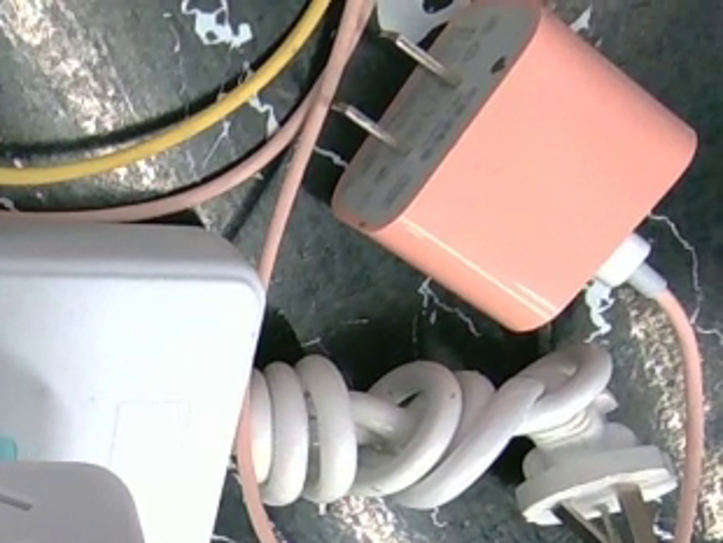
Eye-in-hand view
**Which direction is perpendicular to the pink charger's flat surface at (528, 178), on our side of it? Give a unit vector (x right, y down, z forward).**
x=0.43, y=0.30, z=-0.85

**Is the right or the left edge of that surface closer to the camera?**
The left edge

